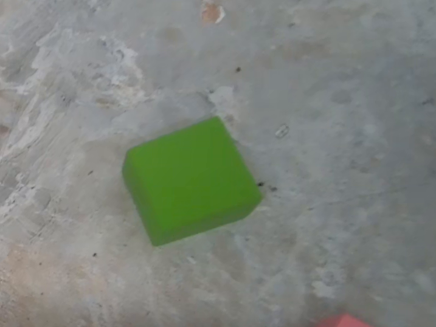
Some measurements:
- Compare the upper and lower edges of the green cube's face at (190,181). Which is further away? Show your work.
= Normal (right, down, forward): x=0.24, y=-0.46, z=-0.85
Result: The upper edge.
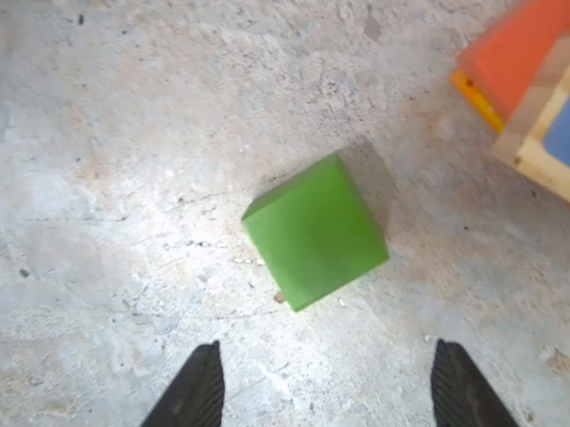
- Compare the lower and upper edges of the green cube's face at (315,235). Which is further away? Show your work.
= Normal (right, down, forward): x=-0.14, y=0.27, z=-0.95
Result: The lower edge.
